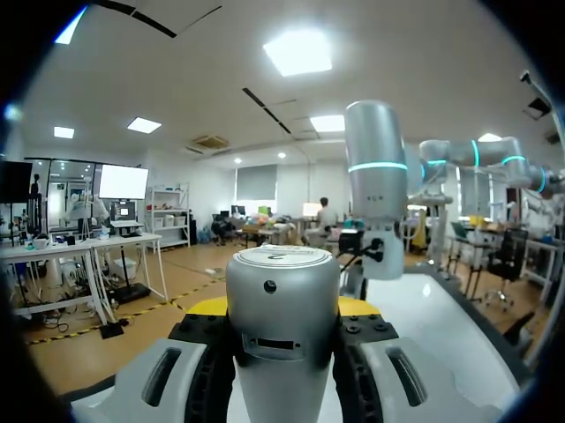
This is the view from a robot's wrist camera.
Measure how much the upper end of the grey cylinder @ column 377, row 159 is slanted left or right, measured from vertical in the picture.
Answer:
Left by 5°.
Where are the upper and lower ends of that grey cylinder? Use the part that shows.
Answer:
column 368, row 100 and column 379, row 219
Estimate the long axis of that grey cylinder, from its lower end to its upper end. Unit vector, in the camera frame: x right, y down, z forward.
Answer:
(-0.03, -1.00, -0.05)
